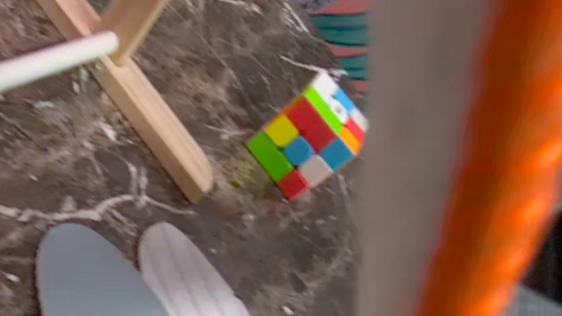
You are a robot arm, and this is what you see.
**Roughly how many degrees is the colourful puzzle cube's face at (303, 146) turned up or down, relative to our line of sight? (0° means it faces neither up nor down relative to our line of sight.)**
down by 13°

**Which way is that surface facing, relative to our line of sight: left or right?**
left

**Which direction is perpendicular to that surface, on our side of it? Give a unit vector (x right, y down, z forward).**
x=-0.28, y=0.24, z=-0.93

